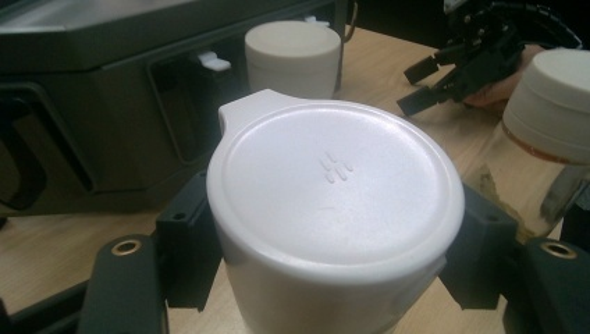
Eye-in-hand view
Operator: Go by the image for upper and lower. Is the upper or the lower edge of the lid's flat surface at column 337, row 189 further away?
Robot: upper
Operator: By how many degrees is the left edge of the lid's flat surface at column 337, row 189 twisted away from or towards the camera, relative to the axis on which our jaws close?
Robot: towards by 1 deg
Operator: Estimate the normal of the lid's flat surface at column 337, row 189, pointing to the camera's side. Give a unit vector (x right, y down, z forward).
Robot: (0.01, -0.69, -0.72)
